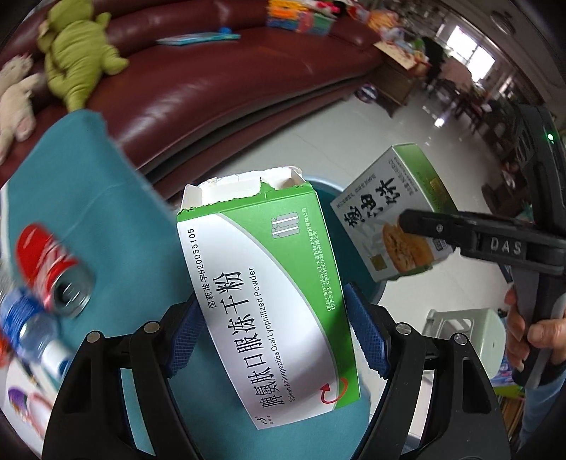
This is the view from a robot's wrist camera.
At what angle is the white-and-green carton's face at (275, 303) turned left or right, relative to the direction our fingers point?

right by 9 degrees

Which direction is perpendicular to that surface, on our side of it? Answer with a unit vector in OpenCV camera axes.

(0.18, -0.08, -0.98)

